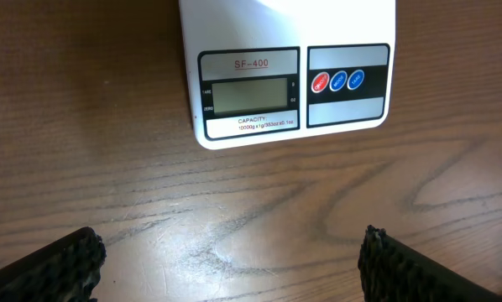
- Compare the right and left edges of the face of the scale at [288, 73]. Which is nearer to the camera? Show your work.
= Normal (right, down, forward): [0.32, 0.26, -0.91]
Result: left
